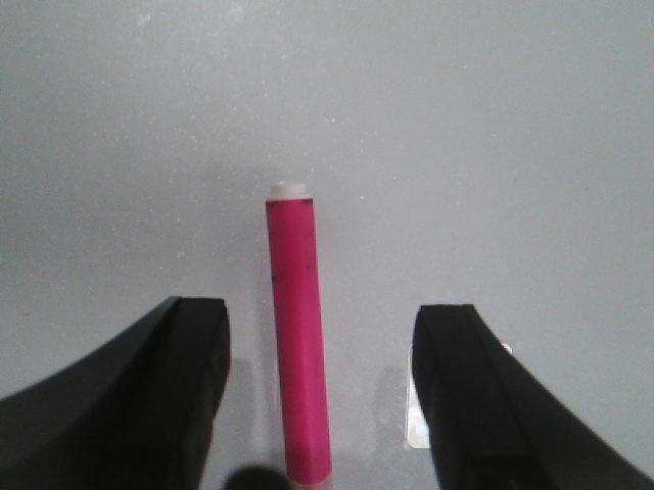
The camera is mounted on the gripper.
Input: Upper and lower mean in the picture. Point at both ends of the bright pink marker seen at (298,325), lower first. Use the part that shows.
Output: (308,489) and (289,182)
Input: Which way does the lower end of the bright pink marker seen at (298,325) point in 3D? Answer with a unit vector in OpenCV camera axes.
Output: x=0.06, y=0.99, z=0.12
